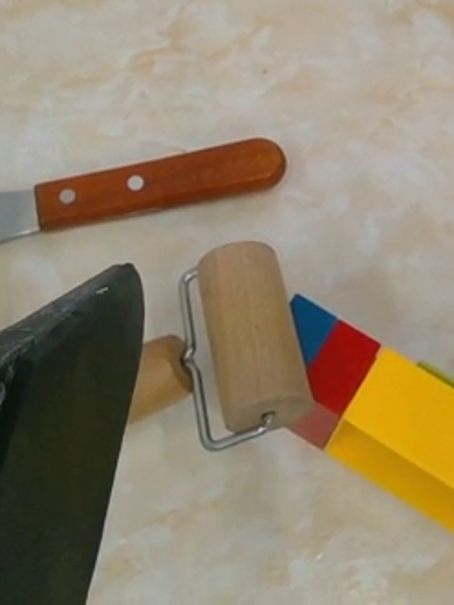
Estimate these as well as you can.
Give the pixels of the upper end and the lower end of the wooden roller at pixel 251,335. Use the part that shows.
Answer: 228,245 and 275,429
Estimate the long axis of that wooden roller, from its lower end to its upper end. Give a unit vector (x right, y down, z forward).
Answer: (-0.22, -0.86, 0.45)
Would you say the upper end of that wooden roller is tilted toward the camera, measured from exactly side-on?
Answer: No.
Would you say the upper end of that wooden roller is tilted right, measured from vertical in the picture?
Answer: No.
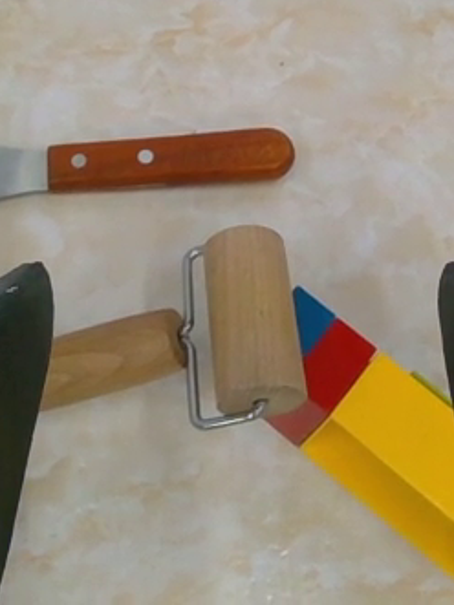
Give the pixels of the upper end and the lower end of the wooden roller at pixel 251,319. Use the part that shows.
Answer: 239,226 and 264,414
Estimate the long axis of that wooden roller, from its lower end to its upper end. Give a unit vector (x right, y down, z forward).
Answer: (-0.10, -0.89, 0.45)
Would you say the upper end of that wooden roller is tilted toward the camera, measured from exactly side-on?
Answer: No.
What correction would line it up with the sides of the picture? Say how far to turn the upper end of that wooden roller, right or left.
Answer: Turn it 7° right.
